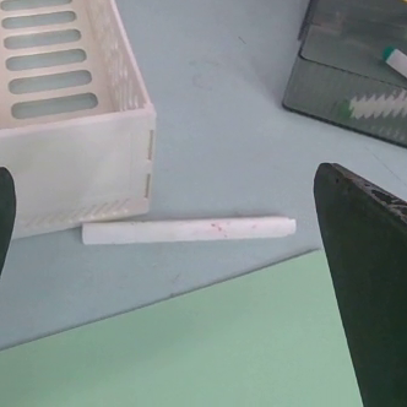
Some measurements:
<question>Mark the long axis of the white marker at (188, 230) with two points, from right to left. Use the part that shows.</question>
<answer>(296, 226) and (82, 234)</answer>
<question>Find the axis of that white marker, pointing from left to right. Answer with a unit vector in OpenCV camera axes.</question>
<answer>[0.99, -0.04, 0.13]</answer>
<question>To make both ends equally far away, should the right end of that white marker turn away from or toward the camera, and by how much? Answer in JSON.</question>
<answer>{"turn": "toward", "degrees": 6}</answer>
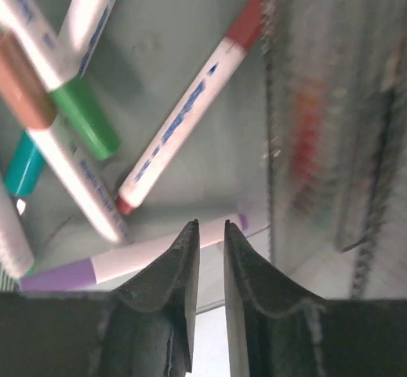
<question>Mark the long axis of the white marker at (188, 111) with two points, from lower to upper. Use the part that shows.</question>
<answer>(119, 210) and (263, 3)</answer>
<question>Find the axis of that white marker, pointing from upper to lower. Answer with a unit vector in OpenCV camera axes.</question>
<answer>[-0.58, 0.79, 0.20]</answer>
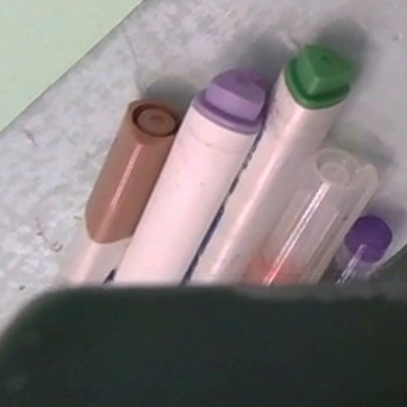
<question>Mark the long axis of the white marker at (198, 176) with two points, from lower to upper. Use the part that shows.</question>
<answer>(143, 292) and (248, 70)</answer>
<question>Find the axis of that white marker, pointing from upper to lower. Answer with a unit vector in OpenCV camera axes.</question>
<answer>[-0.28, 0.66, 0.70]</answer>
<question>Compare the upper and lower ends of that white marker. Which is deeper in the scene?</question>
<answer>The lower end</answer>
